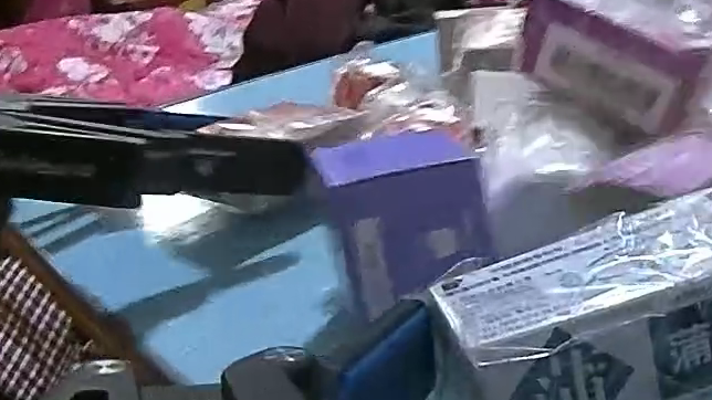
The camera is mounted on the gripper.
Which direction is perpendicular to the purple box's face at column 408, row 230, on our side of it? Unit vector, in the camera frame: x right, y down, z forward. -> (0.11, 0.28, -0.95)
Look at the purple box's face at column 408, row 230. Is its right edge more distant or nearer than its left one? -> More distant.
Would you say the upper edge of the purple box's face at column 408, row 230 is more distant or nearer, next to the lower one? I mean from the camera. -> Nearer.
